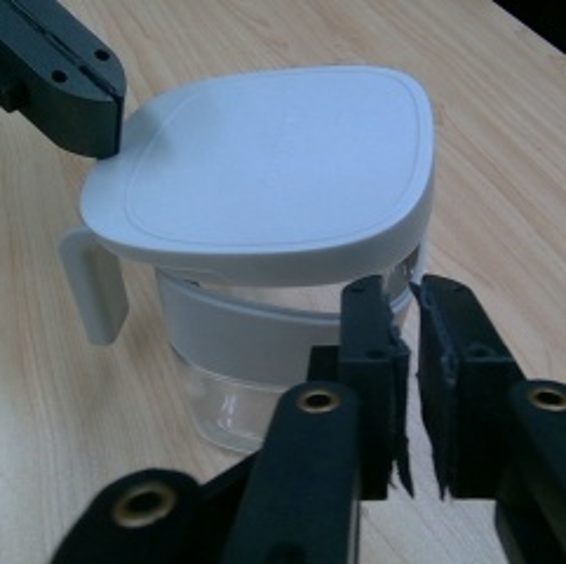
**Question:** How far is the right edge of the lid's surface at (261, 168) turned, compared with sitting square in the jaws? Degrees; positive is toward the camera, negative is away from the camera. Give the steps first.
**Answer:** Normal (right, down, forward): x=-0.13, y=-0.59, z=-0.79
Line between the fingertips: x=0.99, y=0.01, z=-0.14
Result: 1

